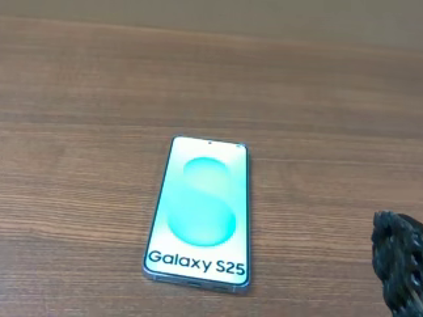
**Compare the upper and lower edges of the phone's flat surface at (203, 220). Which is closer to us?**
lower

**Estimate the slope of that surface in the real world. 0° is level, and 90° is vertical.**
1 degree

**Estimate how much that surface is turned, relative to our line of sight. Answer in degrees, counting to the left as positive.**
-8

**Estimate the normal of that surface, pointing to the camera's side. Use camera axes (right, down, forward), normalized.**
(0.11, -0.76, -0.64)

